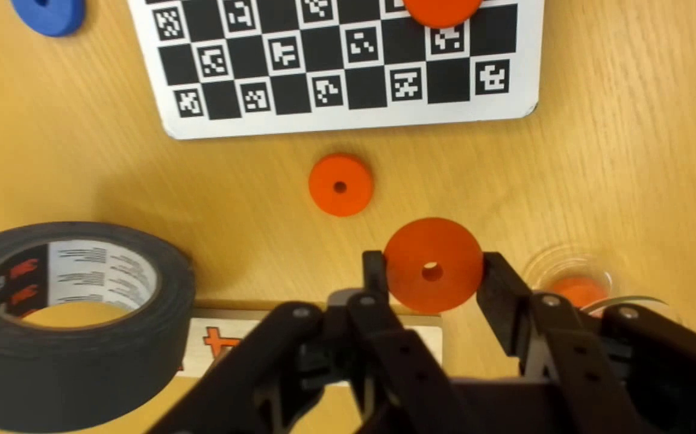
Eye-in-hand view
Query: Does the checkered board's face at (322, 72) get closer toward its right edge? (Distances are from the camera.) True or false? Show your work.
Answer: Normal (right, down, forward): (-0.23, 0.40, -0.89)
Result: True.
